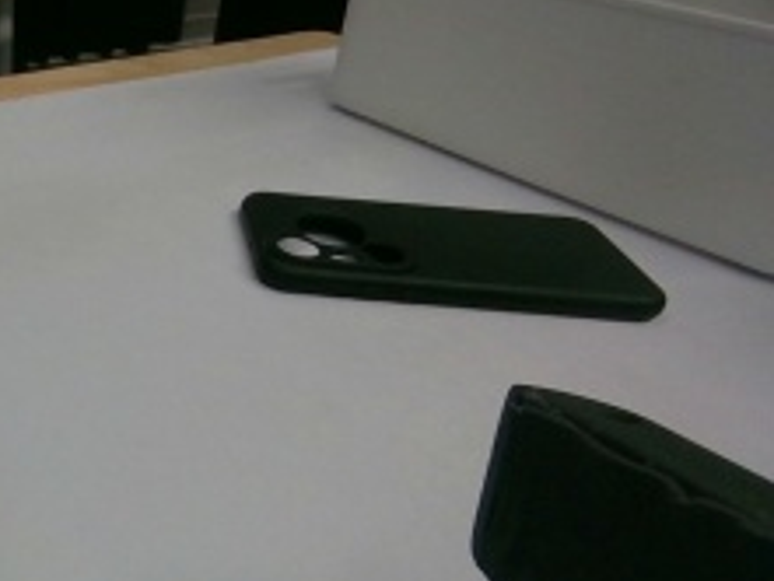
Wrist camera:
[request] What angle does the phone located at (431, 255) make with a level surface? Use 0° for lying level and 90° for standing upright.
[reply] 0 deg
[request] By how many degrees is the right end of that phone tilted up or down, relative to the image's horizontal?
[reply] down by 6 deg
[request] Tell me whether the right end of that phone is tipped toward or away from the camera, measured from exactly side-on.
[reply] away
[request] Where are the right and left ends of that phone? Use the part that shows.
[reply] (672, 279) and (237, 236)
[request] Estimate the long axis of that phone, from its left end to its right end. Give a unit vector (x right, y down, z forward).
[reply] [0.92, 0.12, 0.36]
